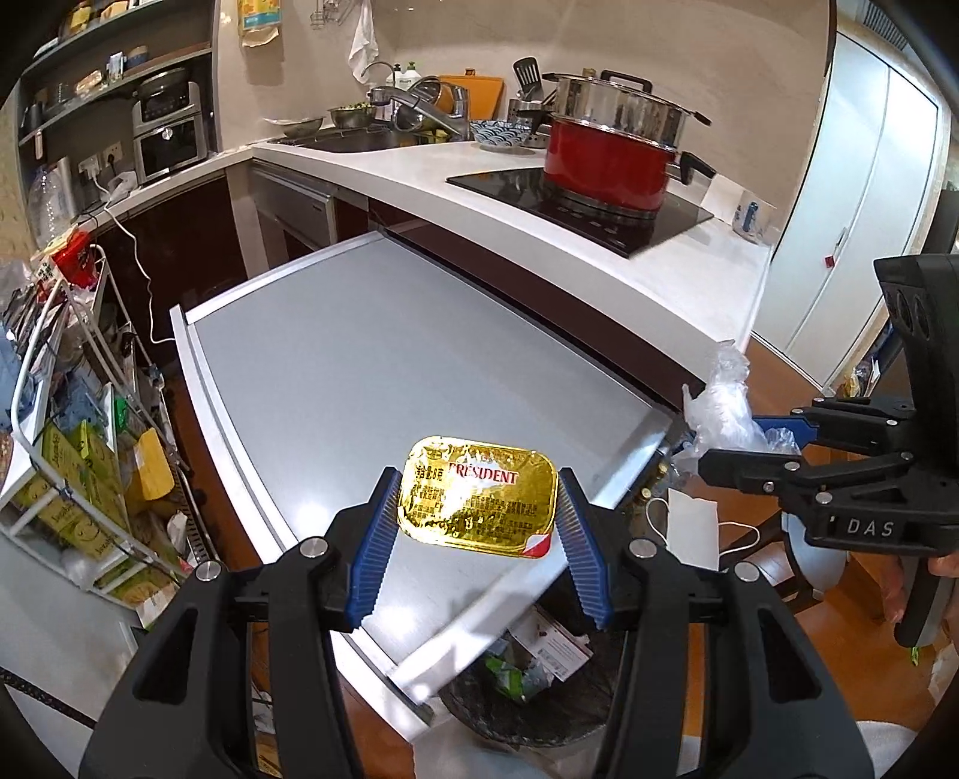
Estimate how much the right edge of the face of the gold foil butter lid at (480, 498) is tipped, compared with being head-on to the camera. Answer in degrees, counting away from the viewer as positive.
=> 0
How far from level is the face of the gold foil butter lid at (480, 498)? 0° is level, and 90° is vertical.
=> 18°
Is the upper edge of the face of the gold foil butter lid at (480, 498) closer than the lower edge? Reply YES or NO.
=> NO
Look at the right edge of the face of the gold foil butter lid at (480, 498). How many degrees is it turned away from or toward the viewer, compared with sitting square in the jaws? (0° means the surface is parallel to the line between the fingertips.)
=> 2° toward
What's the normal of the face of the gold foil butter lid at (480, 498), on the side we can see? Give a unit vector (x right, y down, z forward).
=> x=0.00, y=-0.43, z=-0.90
